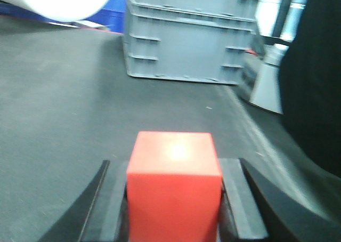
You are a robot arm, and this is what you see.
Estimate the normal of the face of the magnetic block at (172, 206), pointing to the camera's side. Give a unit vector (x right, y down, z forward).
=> [0.00, 0.40, -0.91]
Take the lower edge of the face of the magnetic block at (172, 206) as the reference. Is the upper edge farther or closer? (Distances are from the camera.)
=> closer
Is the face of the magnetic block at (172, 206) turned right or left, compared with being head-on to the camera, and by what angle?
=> 1° right
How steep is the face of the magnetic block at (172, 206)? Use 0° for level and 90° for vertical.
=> 84°
